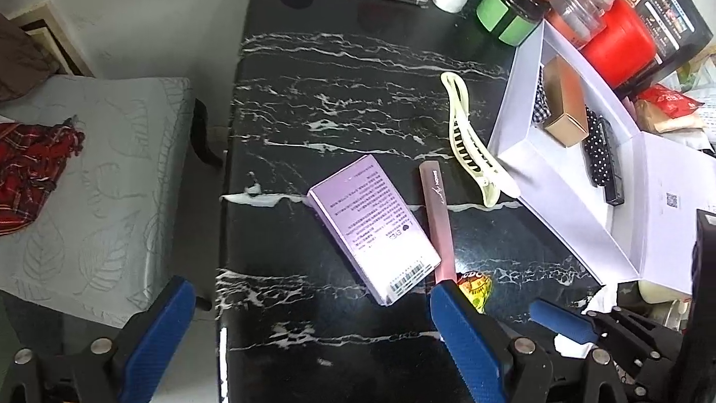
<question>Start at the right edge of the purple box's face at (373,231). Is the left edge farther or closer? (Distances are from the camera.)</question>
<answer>Closer</answer>
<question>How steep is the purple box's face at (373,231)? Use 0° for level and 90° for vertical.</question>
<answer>0°</answer>
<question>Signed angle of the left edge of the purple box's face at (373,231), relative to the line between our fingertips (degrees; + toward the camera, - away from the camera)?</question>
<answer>6</answer>
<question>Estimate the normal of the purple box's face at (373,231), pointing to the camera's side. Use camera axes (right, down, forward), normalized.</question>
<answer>(0.27, -0.25, -0.93)</answer>
